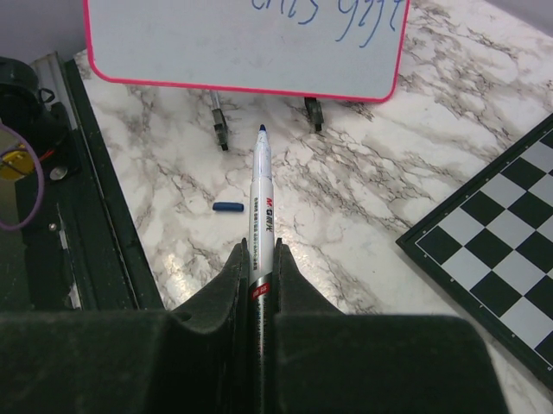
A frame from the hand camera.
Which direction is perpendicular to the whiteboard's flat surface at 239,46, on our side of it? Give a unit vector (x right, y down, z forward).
x=0.29, y=0.41, z=-0.86
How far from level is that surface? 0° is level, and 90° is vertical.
61 degrees
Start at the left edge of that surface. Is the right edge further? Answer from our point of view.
yes
